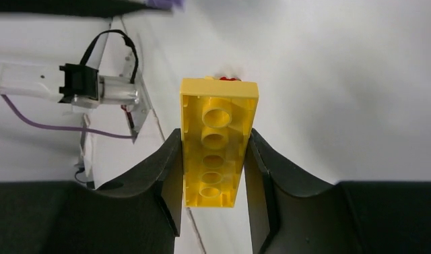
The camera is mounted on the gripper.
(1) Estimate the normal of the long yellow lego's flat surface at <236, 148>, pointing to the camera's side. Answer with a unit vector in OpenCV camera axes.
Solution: x=0.00, y=0.71, z=-0.71
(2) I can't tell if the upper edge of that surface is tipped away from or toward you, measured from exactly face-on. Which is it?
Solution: Toward
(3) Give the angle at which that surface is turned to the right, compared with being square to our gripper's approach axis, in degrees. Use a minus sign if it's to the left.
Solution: 0
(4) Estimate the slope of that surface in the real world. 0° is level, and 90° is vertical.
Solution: 64°
